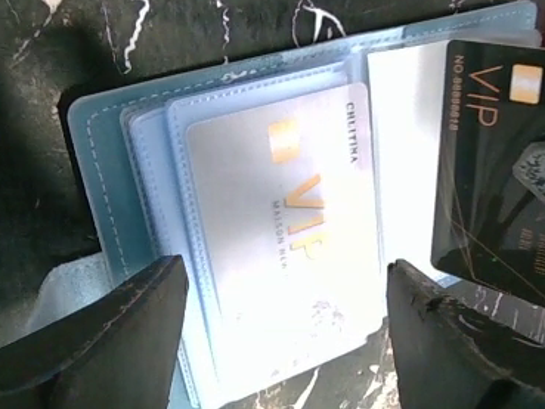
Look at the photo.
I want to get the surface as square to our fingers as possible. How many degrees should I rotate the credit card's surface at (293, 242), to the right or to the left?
Turn it to the left by 30 deg.
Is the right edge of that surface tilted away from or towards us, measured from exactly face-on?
Away from us.
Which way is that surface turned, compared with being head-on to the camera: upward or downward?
Downward.
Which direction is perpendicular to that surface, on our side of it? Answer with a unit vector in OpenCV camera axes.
x=0.42, y=0.33, z=-0.84
